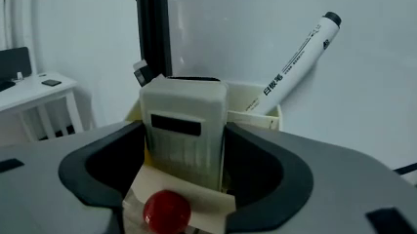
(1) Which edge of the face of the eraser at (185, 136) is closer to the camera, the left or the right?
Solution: right
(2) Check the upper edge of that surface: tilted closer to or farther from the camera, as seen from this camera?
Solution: closer
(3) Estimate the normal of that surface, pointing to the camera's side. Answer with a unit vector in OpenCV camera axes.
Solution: (-0.20, 0.51, -0.84)
